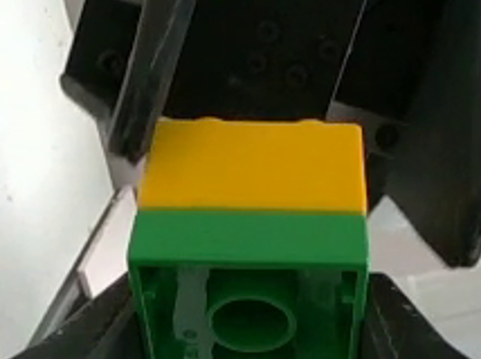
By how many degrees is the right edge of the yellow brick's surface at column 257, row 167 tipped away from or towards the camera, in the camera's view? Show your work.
Normal (right, down, forward): x=-0.04, y=-0.72, z=-0.69
Result: Towards by 2°.
